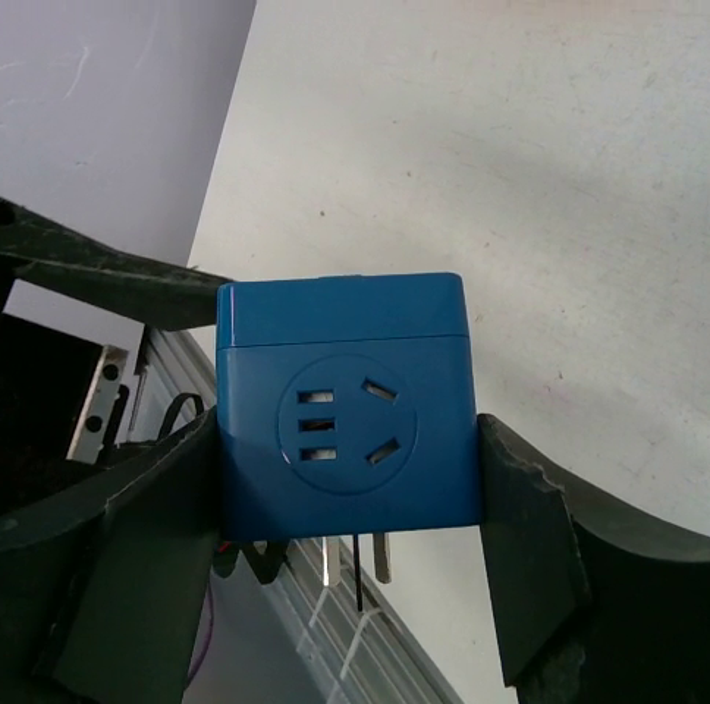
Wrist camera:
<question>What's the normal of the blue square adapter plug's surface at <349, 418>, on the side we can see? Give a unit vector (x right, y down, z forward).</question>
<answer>x=0.00, y=-0.19, z=-0.98</answer>
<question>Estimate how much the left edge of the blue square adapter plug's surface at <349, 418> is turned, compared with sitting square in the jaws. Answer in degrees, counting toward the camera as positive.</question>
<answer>2</answer>
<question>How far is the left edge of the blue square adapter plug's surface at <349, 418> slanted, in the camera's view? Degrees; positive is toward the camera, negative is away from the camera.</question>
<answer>-1</answer>
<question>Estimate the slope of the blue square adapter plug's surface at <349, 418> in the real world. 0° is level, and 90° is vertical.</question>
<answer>52°</answer>
